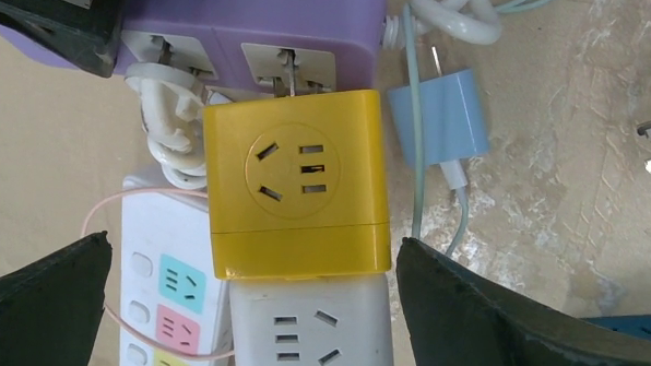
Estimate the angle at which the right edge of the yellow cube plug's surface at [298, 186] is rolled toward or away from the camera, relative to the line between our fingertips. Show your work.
Normal (right, down, forward): x=-0.11, y=0.05, z=-0.99
Line between the fingertips: x=0.99, y=0.01, z=0.11
Result: 13° toward.

